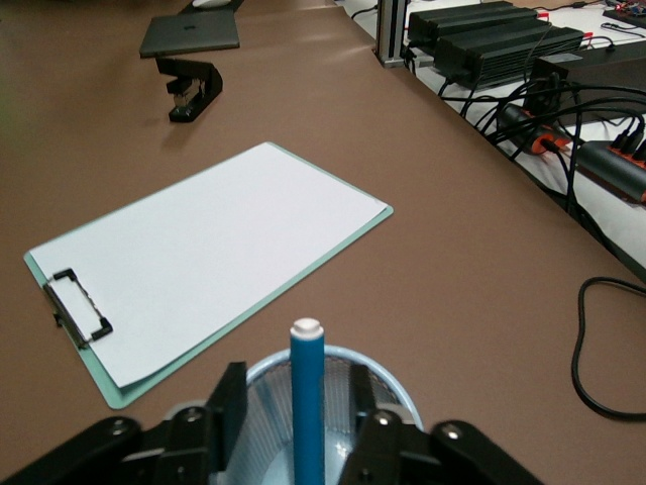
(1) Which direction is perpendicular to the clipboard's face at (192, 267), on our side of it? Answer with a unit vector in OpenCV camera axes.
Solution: [-0.03, -0.74, -0.67]
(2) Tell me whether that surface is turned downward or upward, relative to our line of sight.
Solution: upward
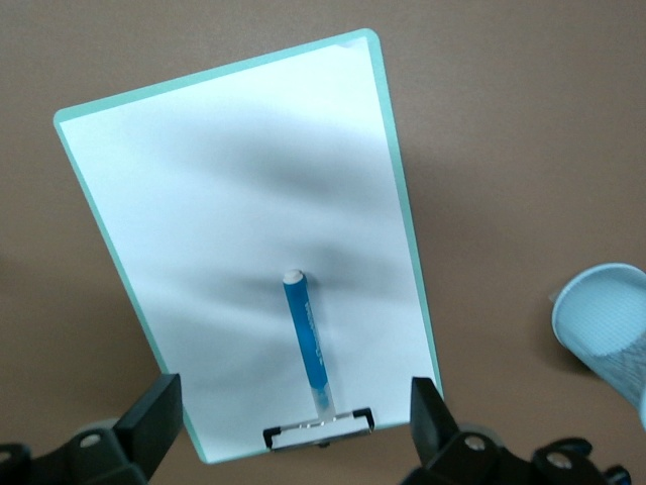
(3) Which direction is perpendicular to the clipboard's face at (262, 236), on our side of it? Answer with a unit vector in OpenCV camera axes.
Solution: [0.01, 0.29, -0.96]
